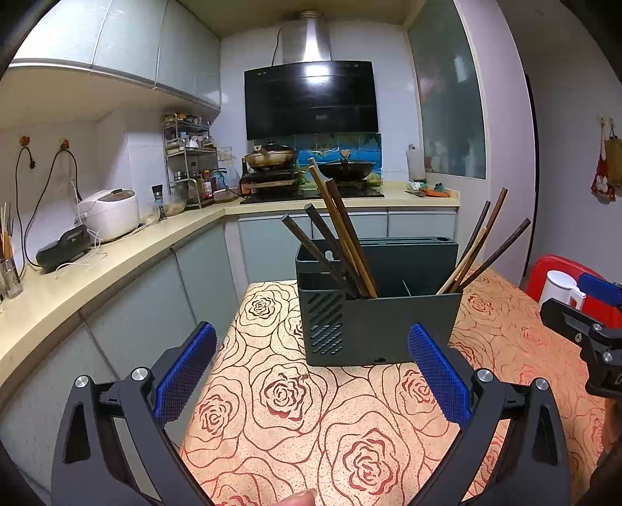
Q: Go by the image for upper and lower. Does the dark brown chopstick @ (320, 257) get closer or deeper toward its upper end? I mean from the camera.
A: Closer.
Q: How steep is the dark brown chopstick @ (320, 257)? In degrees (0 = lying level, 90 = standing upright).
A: 54°.
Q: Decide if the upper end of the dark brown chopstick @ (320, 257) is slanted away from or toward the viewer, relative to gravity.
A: Toward.
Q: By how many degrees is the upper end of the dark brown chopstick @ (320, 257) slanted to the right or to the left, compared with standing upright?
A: Left by 31°.
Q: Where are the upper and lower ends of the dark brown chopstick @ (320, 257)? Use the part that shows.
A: (284, 216) and (356, 299)
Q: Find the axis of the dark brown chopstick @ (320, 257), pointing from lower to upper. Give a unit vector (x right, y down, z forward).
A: x=-0.56, y=-0.62, z=-0.55
